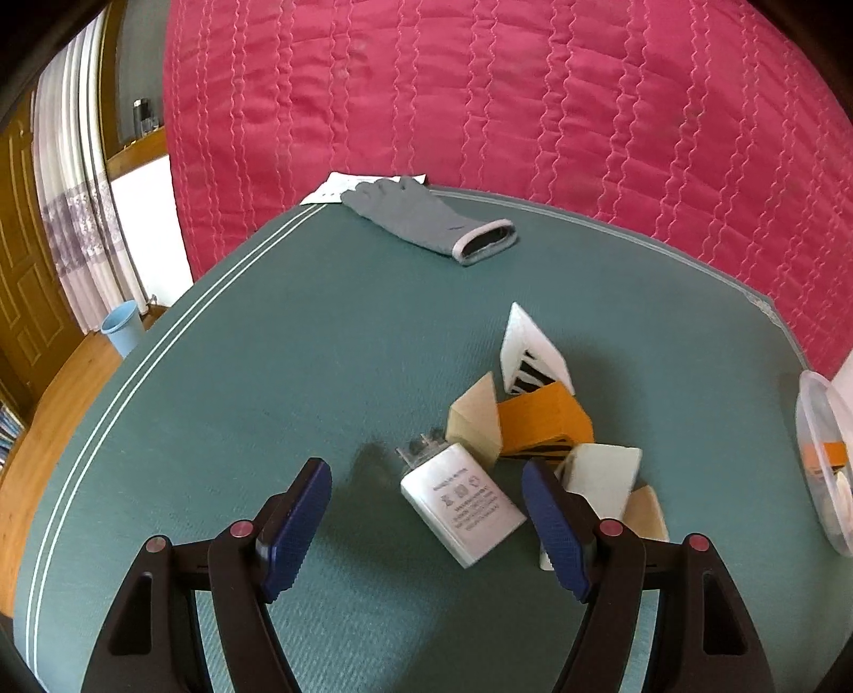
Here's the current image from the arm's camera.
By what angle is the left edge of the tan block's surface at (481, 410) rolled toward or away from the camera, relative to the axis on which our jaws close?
toward the camera by 1 degree
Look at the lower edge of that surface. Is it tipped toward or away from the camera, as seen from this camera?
toward the camera
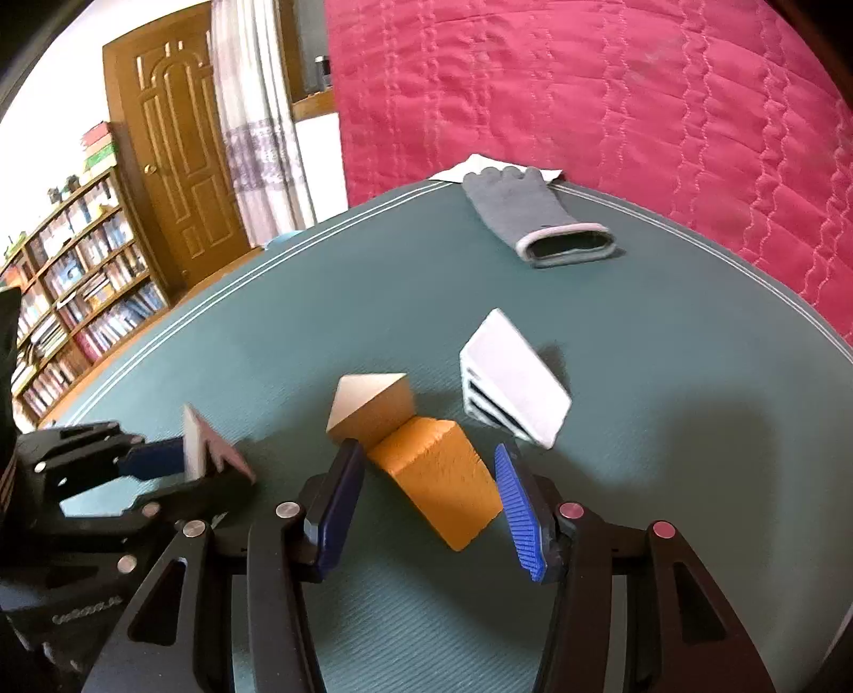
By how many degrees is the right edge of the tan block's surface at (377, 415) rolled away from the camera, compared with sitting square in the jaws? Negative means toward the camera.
33
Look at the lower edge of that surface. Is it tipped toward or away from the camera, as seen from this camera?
away from the camera
